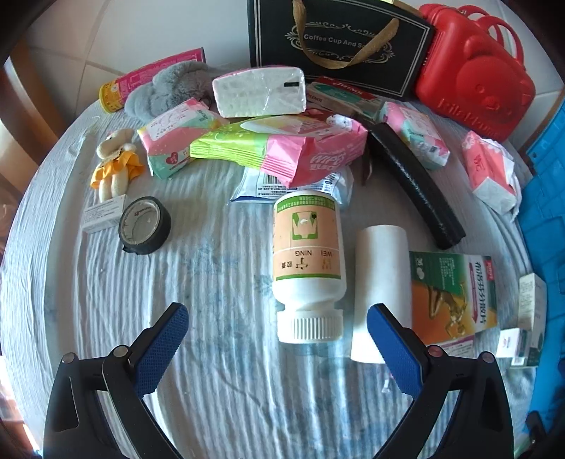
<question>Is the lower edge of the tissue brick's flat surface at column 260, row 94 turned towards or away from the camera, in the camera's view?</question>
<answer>Away.</answer>
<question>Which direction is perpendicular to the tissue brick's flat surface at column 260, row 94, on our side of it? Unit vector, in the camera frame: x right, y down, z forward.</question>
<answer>[0.06, 0.70, -0.71]</answer>
